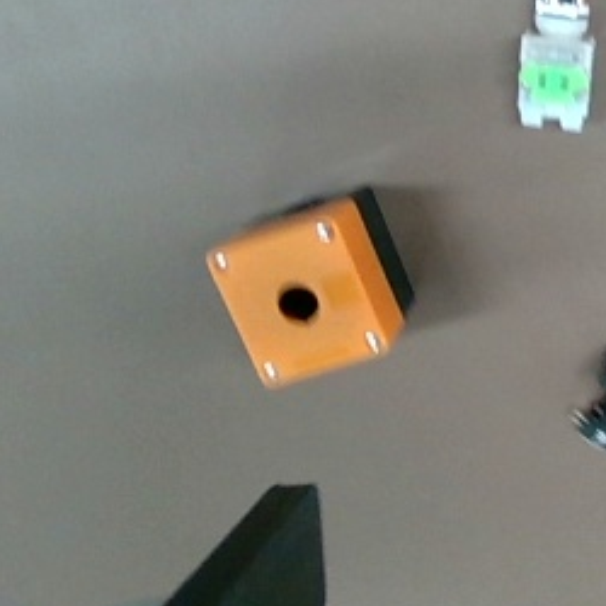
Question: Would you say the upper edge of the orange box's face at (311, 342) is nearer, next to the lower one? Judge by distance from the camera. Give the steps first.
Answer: Normal (right, down, forward): [-0.34, 0.38, -0.86]
Result: Yes

